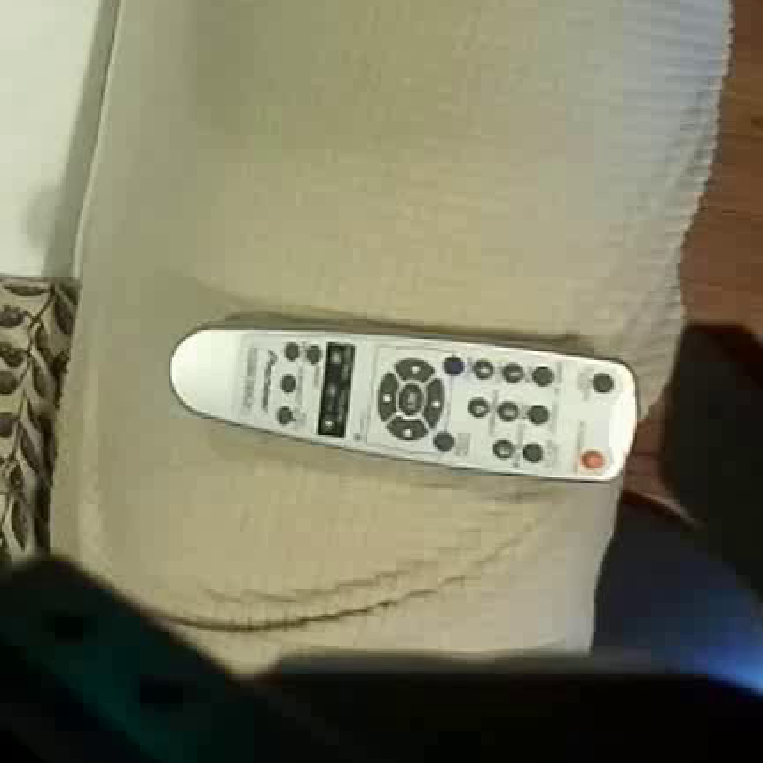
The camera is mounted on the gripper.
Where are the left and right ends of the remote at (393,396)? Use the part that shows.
(170,367) and (636,428)

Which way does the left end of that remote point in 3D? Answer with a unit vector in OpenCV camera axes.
x=-0.99, y=-0.12, z=-0.09

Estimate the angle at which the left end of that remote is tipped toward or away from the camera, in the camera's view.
Toward the camera by 6 degrees

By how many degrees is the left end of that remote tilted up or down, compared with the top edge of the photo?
Up by 7 degrees

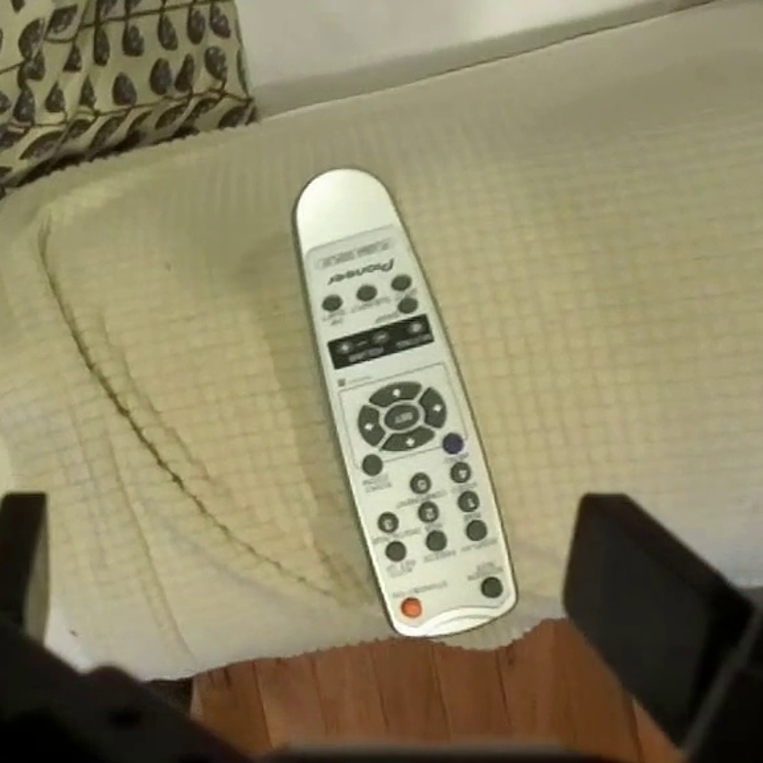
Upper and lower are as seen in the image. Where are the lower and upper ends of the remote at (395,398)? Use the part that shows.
(462,631) and (331,170)

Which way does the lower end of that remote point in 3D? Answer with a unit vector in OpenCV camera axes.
x=0.27, y=0.96, z=0.04

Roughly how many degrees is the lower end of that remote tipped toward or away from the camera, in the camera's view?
Away from the camera by 4 degrees

